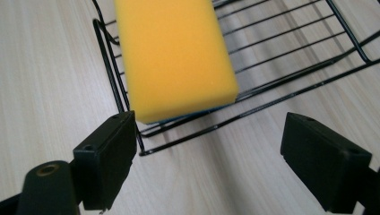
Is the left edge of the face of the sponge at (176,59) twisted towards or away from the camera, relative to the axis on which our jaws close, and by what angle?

Away from the camera by 4 degrees.

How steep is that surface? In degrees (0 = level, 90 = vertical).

0 degrees.

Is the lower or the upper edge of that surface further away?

The upper edge.

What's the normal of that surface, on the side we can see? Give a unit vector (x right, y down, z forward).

(-0.06, -0.23, -0.97)

